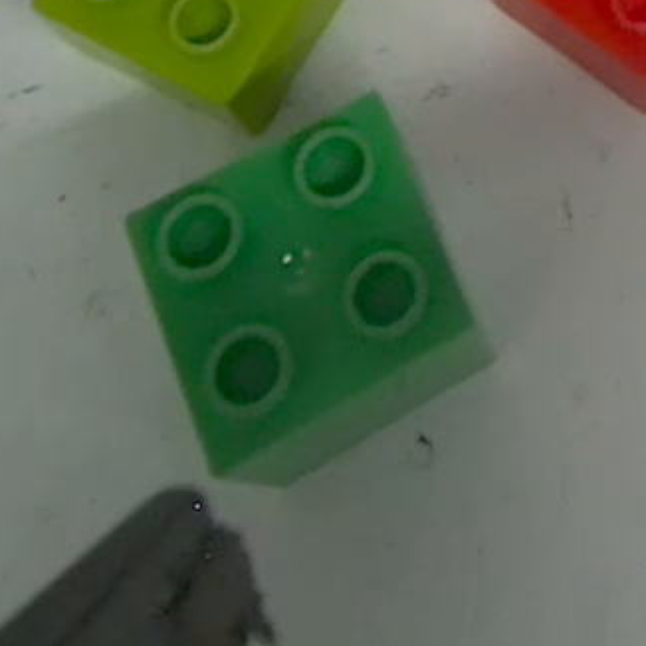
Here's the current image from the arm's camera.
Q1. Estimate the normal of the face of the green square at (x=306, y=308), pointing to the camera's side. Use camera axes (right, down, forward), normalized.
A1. (-0.21, -0.13, -0.97)

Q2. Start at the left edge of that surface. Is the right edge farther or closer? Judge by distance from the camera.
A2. Closer.

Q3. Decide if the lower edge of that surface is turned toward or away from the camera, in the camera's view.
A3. Toward.

